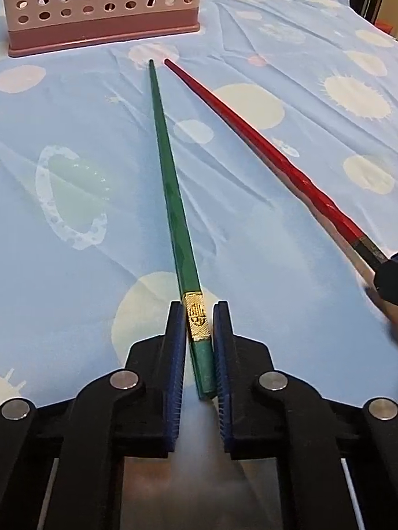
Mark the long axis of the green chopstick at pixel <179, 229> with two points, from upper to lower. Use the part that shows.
<149, 60> and <211, 398>

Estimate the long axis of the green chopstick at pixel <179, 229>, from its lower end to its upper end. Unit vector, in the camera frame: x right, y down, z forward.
(-0.18, -0.85, 0.50)

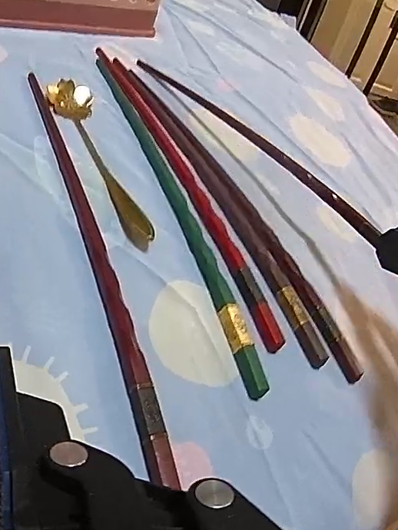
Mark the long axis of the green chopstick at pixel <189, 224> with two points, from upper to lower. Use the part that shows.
<97, 59> and <260, 398>

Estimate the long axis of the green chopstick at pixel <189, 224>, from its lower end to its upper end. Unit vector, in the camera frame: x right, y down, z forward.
(-0.36, -0.78, 0.51)

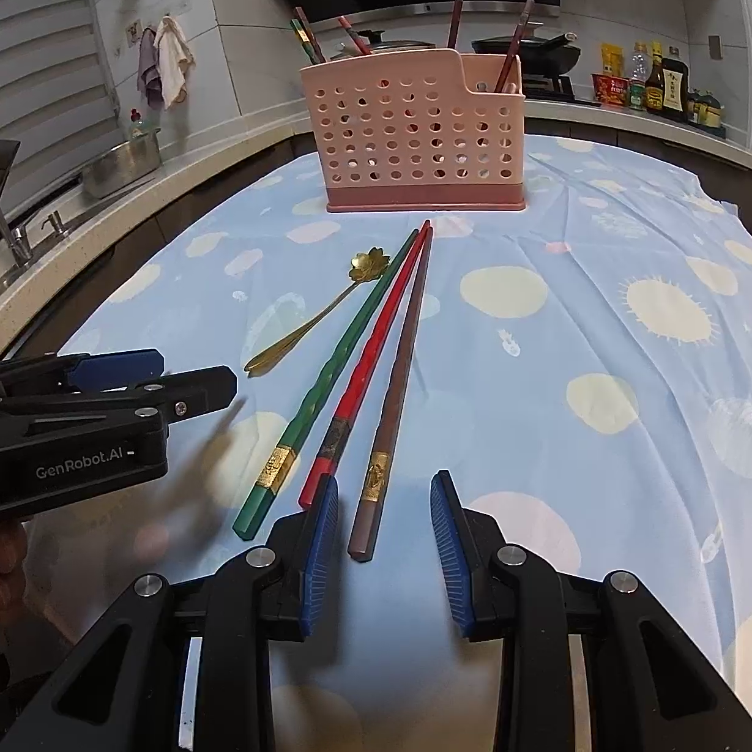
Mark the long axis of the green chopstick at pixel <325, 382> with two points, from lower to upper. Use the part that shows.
<240, 538> and <417, 229>

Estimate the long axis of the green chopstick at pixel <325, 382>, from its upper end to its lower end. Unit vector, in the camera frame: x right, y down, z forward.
(-0.33, 0.69, -0.64)

